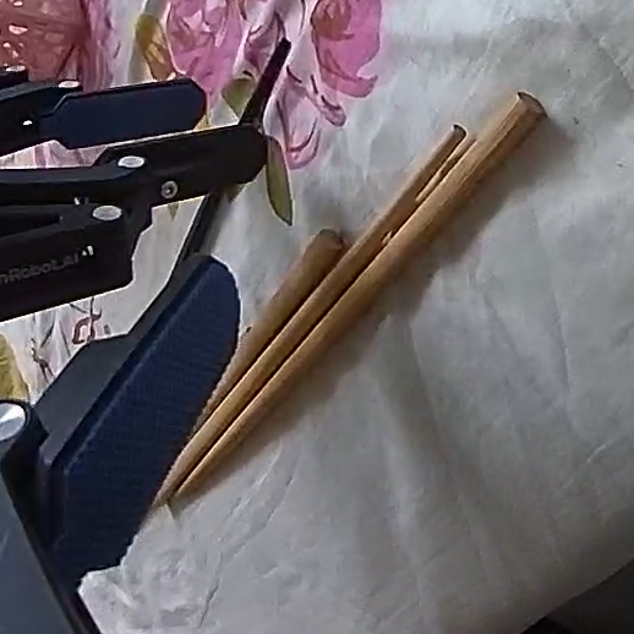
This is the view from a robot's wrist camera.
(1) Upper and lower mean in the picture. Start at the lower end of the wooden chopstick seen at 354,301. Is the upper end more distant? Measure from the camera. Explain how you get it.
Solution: Ends: upper 534,99; lower 175,498
Axis, lower to upper (right, down, forward): x=0.47, y=-0.54, z=-0.69
Result: No
